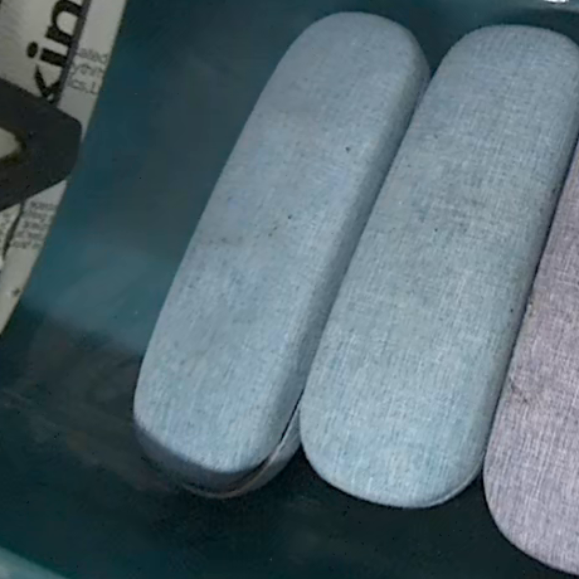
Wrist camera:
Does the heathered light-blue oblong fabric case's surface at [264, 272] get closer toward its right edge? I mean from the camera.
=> Yes.
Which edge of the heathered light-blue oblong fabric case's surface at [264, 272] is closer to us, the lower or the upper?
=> The lower edge.
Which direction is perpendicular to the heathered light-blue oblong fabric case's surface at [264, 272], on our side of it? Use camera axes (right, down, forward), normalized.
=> (-0.45, -0.24, -0.86)
